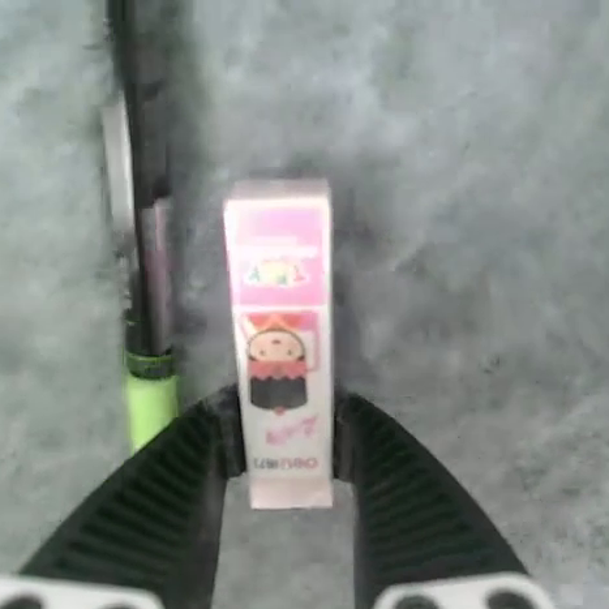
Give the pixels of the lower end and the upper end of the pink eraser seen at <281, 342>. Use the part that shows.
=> <291, 510> and <271, 180>
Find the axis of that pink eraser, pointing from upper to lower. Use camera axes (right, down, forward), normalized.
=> x=0.03, y=0.86, z=0.52
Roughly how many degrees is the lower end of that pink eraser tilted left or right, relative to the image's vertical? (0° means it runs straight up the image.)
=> 4 degrees right.
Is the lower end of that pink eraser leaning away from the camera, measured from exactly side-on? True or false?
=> True.
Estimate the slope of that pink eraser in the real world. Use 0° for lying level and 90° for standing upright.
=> 6 degrees.
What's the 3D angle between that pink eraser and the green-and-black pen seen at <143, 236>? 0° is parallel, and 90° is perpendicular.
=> 9 degrees.
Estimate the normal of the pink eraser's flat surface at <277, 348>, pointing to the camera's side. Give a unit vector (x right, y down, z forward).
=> x=-0.06, y=0.52, z=-0.85
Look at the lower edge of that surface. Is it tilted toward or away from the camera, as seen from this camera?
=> Away.
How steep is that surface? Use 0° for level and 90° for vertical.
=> 6 degrees.
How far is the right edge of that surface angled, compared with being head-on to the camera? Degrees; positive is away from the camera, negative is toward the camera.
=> -7
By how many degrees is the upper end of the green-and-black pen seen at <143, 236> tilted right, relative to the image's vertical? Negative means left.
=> -3
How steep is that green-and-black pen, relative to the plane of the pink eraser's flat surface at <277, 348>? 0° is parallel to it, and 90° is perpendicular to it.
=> 8 degrees.
